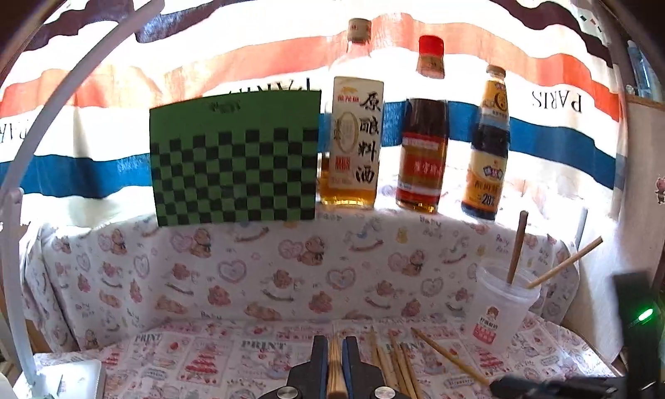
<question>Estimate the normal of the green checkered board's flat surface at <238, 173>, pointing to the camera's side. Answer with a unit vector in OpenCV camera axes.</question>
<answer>(0.14, 0.26, -0.96)</answer>
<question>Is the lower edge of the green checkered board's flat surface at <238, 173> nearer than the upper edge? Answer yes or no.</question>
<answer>No</answer>
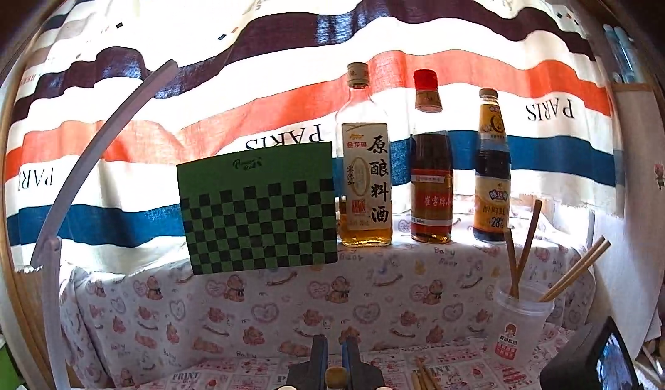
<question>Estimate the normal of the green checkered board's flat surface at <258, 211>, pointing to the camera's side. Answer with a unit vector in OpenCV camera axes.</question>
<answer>(0.08, 0.09, -0.99)</answer>
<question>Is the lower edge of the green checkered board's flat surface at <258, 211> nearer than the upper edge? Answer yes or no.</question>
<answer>No</answer>
